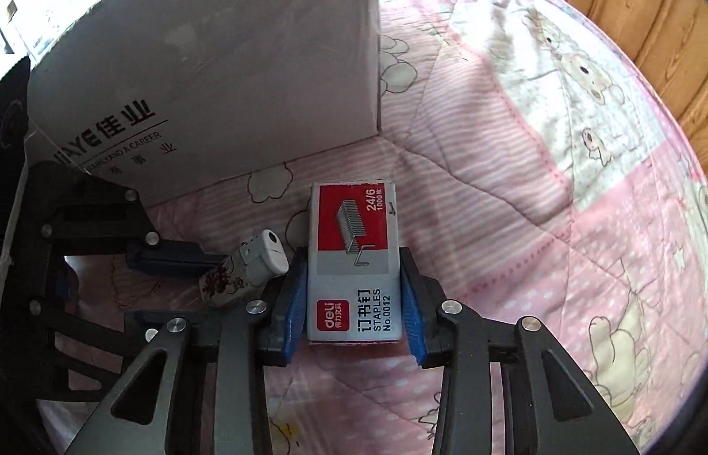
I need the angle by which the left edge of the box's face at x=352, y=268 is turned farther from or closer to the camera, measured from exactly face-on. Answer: 4° farther from the camera
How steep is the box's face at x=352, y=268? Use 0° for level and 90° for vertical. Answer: 5°
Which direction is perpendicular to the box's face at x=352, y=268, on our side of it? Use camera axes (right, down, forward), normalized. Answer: (-0.05, -0.25, -0.97)
